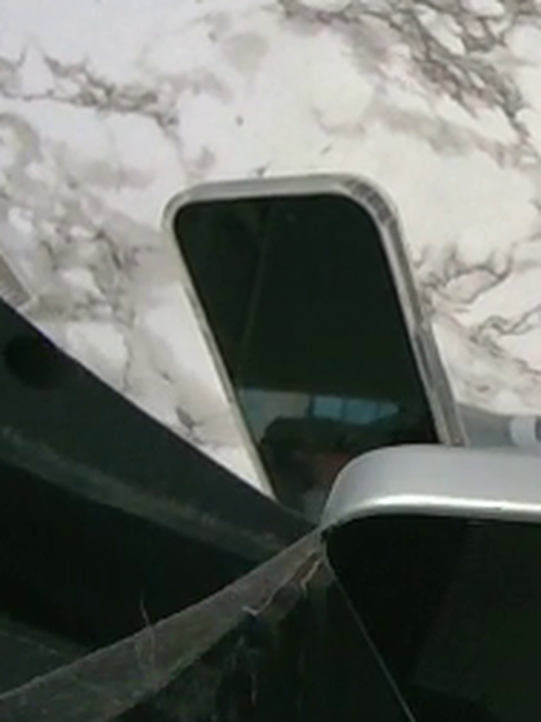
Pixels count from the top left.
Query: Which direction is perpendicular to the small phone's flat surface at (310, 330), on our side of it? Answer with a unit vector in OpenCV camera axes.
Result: x=-0.52, y=0.45, z=-0.72
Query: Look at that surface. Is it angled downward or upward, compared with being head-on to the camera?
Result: Down
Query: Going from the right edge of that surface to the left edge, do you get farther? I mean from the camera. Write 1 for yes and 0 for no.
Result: 1
